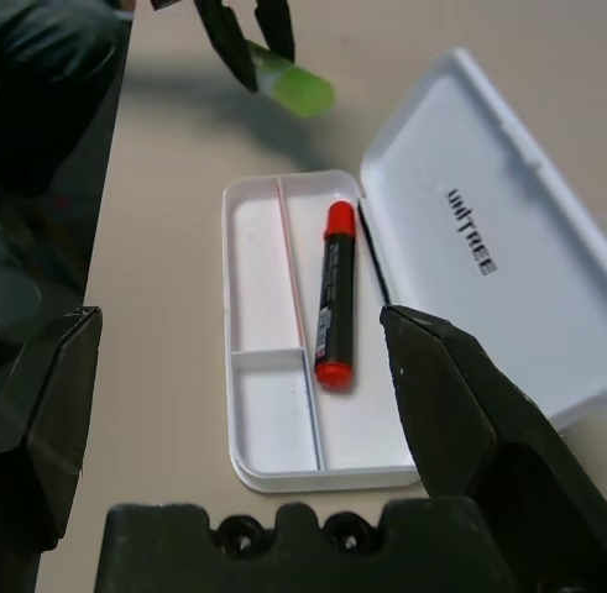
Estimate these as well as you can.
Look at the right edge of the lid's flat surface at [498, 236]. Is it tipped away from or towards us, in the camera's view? Towards.
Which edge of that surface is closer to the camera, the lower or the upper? The lower edge.
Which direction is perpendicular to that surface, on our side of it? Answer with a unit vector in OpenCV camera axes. (-0.91, -0.20, -0.37)
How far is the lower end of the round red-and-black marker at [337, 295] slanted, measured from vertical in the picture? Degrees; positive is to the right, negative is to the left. -2
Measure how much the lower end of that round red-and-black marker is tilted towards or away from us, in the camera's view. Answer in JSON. {"direction": "towards", "degrees": 40}
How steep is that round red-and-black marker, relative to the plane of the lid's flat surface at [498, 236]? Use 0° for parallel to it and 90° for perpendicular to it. 7 degrees.
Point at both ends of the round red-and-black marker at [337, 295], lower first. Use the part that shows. [333, 388] and [340, 201]
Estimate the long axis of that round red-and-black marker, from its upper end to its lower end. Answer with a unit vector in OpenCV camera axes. (-0.07, 0.79, -0.61)
